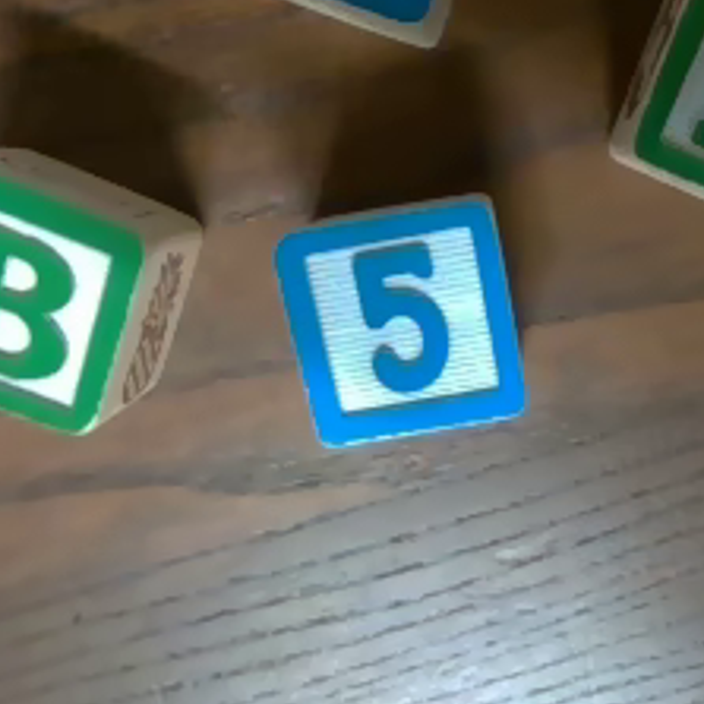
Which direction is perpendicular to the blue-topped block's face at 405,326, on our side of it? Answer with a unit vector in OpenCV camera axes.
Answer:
[-0.13, 0.17, -0.98]
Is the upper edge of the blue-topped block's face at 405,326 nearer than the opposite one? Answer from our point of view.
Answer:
Yes.
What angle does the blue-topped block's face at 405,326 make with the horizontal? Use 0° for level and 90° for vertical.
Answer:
1°.
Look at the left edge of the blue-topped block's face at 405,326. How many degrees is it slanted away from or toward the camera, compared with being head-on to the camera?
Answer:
Away by 5°.
